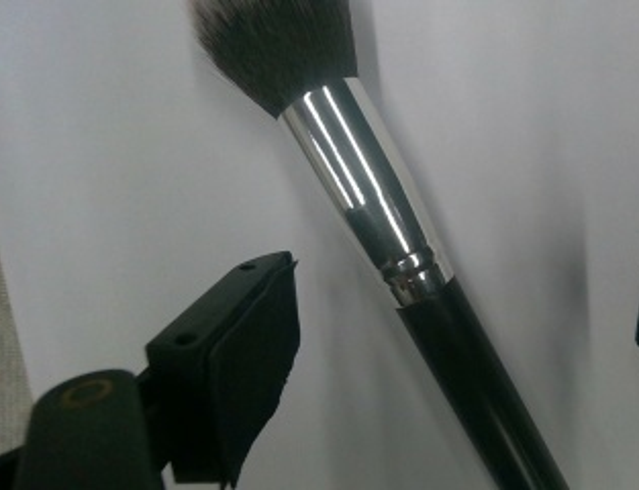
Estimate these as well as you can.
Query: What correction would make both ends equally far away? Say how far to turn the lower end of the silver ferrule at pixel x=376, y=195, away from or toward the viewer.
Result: Turn it away from the viewer by 3°
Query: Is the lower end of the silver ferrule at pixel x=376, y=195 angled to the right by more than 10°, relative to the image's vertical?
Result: Yes
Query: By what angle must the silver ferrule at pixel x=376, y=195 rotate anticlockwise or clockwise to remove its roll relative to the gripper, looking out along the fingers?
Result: Turn it clockwise by 29°
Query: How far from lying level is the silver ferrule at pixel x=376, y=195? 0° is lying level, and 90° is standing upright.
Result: 1°
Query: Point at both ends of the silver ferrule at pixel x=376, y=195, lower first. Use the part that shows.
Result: x=431, y=295 and x=317, y=88
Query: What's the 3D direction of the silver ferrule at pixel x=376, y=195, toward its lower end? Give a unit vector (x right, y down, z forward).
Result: x=0.49, y=0.87, z=-0.01
